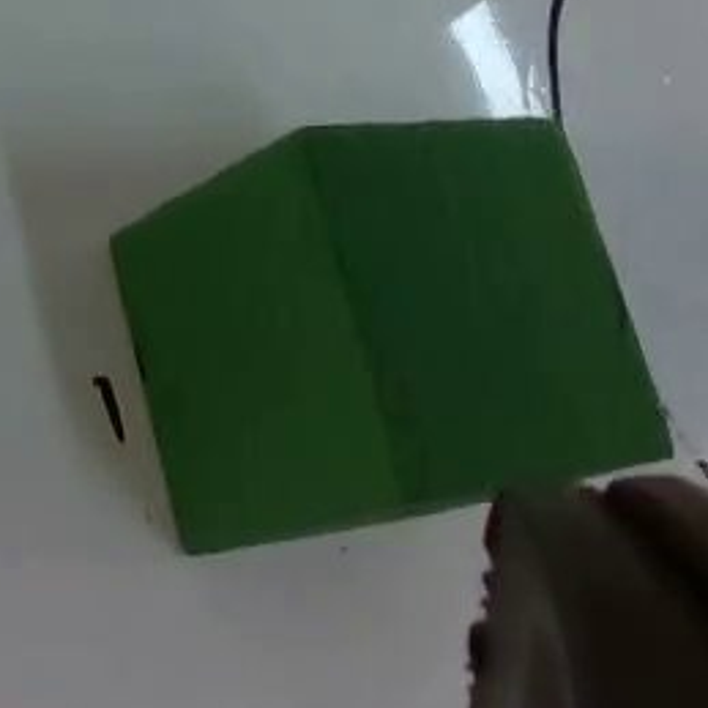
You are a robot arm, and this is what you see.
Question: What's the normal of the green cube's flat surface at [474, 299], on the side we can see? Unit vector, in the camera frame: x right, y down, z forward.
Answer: [0.60, -0.26, -0.75]

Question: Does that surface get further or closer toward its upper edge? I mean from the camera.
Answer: Further

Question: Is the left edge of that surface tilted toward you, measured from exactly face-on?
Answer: Yes

